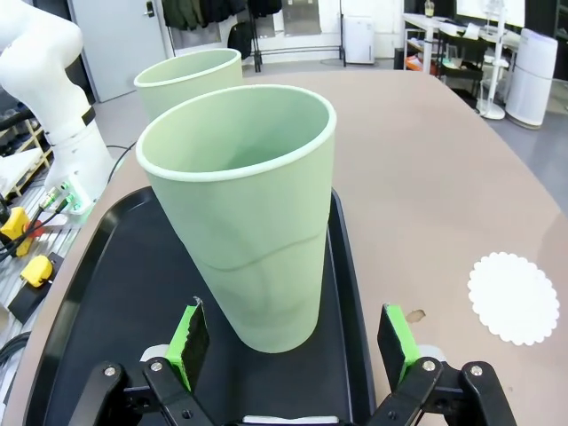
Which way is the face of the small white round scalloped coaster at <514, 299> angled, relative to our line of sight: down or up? up
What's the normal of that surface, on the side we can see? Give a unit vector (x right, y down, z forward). (-0.09, -0.74, -0.66)
